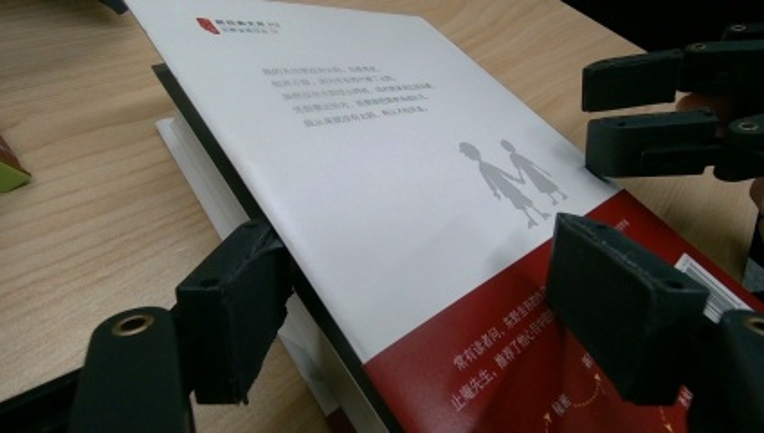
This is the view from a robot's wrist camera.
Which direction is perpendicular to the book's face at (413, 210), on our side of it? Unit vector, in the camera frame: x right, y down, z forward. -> x=0.34, y=-0.60, z=-0.73
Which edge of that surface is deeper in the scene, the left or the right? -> the right edge
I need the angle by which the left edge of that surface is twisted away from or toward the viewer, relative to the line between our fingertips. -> toward the viewer by 20 degrees
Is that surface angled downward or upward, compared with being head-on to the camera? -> upward
